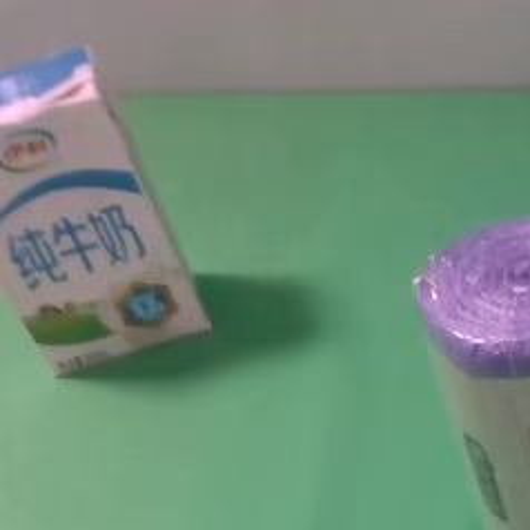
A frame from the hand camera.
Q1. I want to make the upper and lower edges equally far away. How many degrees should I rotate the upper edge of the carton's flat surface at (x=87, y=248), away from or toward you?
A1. turn it 31 degrees away from me

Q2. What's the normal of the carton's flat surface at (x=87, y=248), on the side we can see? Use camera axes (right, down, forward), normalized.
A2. x=0.17, y=0.52, z=-0.84

